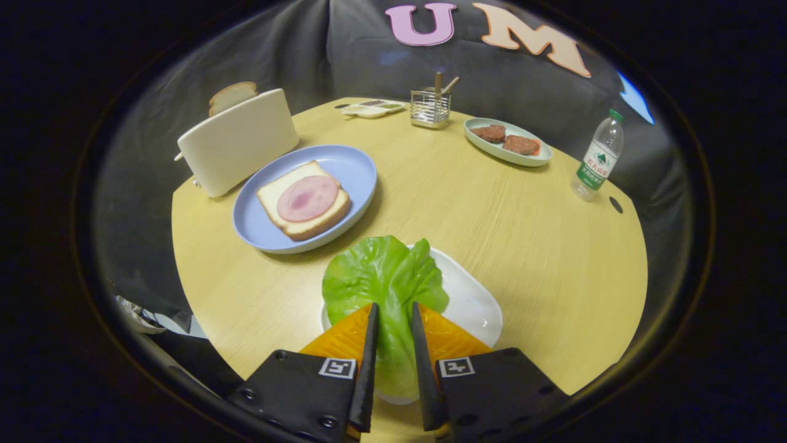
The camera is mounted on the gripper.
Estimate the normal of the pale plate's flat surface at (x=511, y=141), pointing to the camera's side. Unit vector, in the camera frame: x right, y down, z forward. x=-0.08, y=-0.60, z=-0.80
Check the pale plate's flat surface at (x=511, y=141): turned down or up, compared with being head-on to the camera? up
